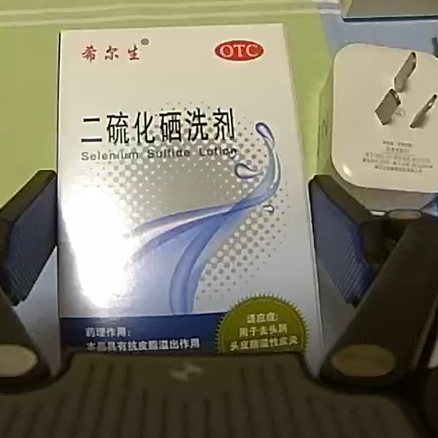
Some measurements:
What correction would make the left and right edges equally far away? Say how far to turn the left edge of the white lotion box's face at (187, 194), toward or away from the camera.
turn it away from the camera by 3°
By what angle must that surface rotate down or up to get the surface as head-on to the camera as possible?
turn it down by 14°
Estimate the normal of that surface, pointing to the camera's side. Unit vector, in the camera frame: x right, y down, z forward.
(0.10, -0.20, -0.97)
